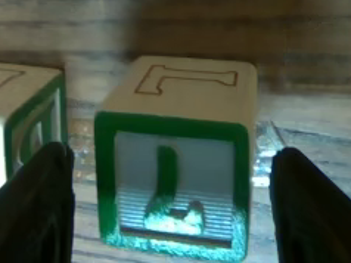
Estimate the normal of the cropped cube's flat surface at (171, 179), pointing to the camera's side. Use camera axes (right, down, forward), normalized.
x=-0.15, y=0.34, z=-0.93
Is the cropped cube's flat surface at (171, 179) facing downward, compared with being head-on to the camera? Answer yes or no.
yes
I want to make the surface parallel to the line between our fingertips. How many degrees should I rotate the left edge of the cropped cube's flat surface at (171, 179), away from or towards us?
turn it towards us by 7°
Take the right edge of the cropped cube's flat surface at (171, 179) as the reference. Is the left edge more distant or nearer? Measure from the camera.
more distant
